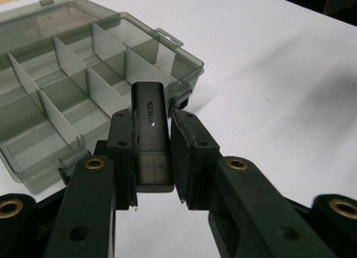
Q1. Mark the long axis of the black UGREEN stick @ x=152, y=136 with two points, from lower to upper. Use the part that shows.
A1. x=156, y=192 and x=148, y=82

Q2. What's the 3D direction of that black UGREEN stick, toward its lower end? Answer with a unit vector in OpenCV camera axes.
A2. [0.13, 0.84, -0.53]

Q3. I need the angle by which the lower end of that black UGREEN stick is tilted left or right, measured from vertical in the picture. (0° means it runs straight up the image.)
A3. 4° right

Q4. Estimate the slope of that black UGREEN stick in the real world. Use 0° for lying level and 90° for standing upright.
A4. 4°

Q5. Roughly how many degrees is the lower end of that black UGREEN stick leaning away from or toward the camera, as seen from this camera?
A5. 33° toward the camera

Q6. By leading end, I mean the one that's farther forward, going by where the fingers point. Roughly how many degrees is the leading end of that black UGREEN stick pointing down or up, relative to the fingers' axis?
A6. 40° up

